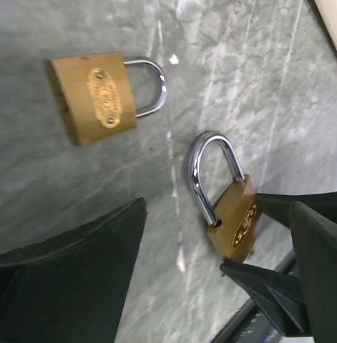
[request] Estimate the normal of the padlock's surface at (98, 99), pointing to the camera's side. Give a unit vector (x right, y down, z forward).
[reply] x=0.62, y=0.18, z=-0.76
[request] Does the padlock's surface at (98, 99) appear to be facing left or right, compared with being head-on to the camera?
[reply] Right
